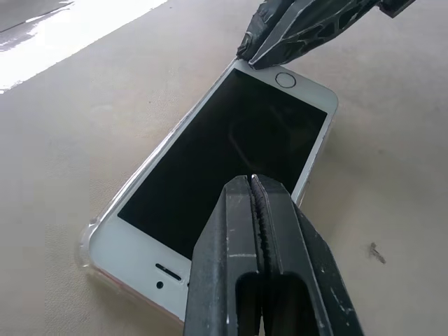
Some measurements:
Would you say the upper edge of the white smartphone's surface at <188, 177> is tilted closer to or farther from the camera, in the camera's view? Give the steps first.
Normal (right, down, forward): x=0.17, y=-0.47, z=-0.87
Result: farther
